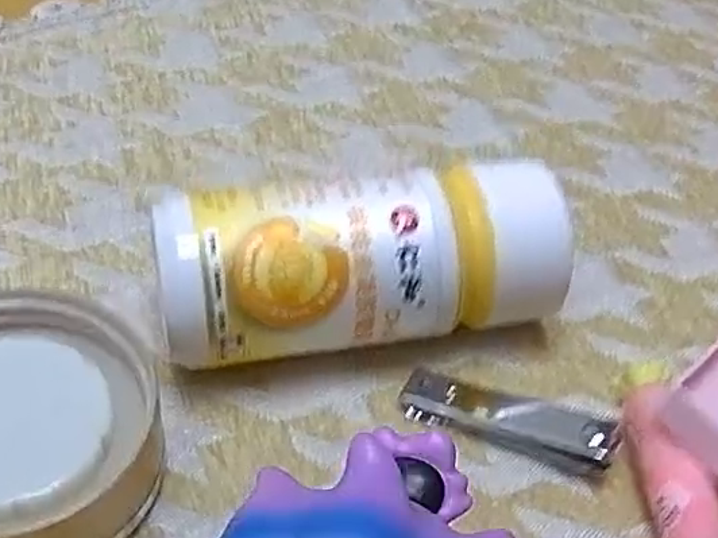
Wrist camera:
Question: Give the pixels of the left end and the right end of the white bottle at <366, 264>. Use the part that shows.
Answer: <159, 299> and <572, 231>

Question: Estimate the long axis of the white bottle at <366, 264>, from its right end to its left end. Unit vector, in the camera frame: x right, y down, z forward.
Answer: x=-0.96, y=0.16, z=-0.21

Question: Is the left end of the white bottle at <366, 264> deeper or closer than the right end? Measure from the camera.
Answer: Closer.

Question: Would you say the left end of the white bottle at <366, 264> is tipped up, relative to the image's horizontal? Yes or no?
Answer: No.

